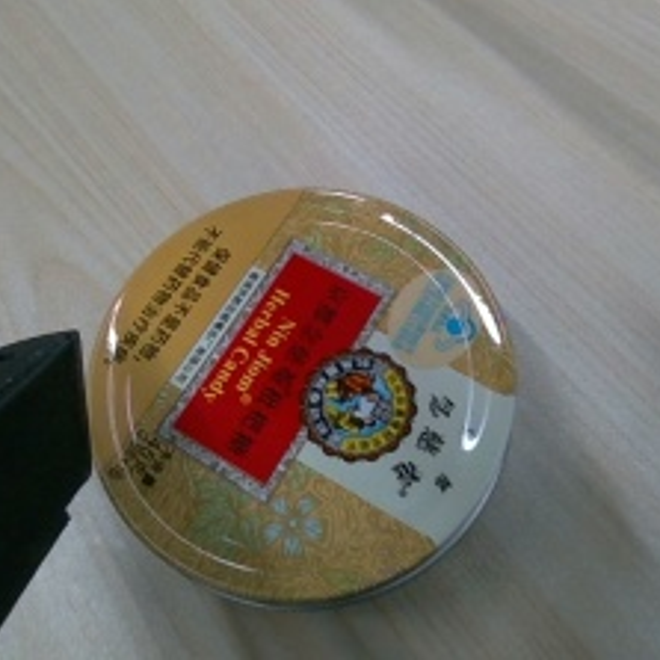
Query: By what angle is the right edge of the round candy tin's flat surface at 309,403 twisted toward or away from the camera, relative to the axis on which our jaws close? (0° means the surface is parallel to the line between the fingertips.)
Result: 4 degrees toward the camera
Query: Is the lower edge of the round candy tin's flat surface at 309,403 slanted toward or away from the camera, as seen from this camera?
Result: toward the camera
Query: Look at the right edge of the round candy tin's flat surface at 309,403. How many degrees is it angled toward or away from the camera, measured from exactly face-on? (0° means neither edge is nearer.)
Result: 6 degrees toward the camera
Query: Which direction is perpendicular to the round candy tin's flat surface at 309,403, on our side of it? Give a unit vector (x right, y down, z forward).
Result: x=-0.07, y=-0.38, z=-0.92
